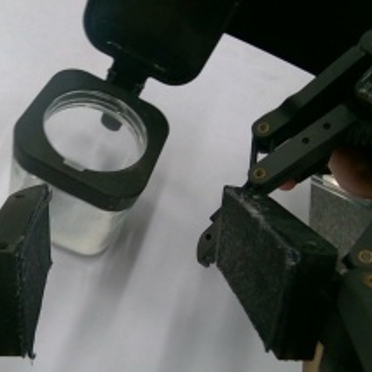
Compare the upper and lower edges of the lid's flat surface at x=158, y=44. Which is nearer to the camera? upper
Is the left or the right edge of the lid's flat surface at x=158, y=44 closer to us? right
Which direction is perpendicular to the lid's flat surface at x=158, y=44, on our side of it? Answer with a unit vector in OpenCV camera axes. (-0.20, 0.63, -0.75)
